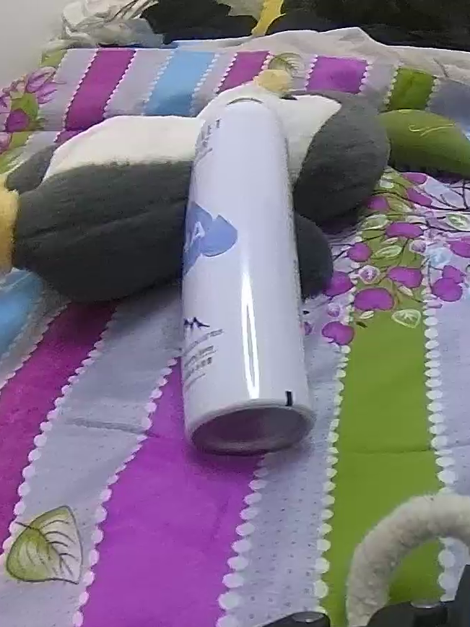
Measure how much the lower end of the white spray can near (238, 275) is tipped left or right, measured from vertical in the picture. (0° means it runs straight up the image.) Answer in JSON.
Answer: {"direction": "none", "degrees": 0}
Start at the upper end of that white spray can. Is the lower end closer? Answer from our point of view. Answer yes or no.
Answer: yes
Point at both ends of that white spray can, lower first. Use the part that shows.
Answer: (249, 453) and (247, 98)
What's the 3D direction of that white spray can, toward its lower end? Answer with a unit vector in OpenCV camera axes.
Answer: [0.04, 0.82, -0.56]
